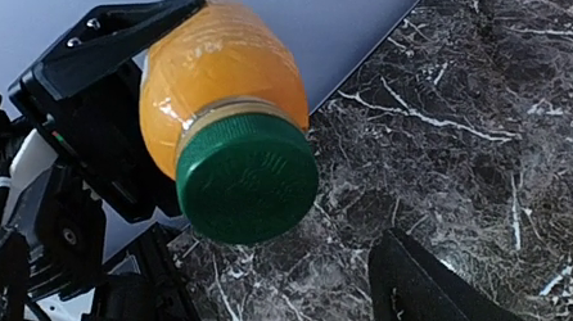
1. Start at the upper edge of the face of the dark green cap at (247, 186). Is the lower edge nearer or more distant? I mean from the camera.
More distant
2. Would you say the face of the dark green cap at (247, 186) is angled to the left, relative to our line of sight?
No
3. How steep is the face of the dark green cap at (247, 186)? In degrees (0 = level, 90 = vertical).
77 deg
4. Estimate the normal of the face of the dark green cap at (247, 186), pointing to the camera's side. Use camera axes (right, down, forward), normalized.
(0.25, 0.47, -0.84)
